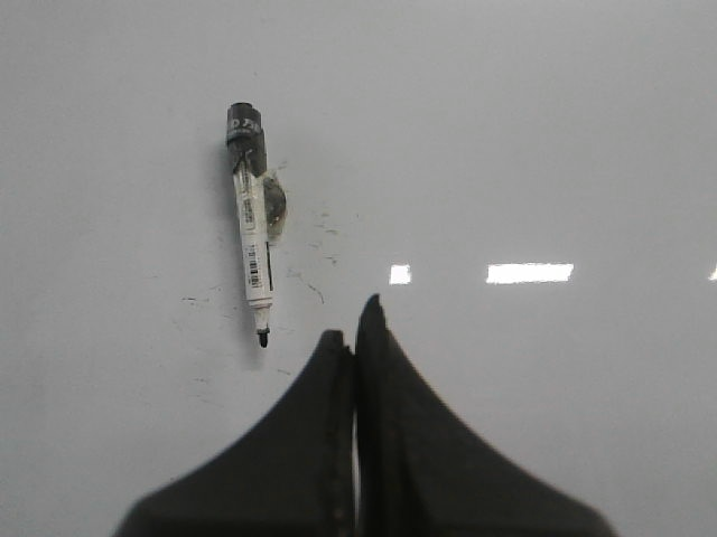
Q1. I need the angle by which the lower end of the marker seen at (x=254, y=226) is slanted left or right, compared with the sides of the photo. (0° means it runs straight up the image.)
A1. 5° right

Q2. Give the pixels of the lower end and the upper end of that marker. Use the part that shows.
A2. (x=264, y=347) and (x=243, y=103)

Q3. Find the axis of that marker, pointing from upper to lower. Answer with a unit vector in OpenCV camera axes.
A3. x=0.09, y=1.00, z=0.00

